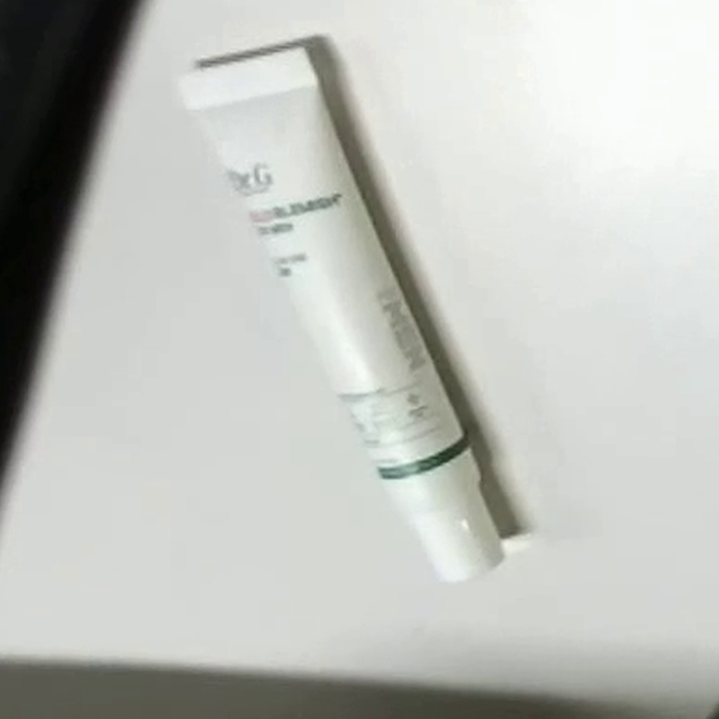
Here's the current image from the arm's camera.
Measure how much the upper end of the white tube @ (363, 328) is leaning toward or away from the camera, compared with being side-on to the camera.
12° toward.
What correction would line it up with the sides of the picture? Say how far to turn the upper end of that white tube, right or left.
Turn it 25° right.
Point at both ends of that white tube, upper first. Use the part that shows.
(238, 57) and (476, 575)
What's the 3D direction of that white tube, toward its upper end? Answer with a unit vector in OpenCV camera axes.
[-0.36, -0.91, -0.22]
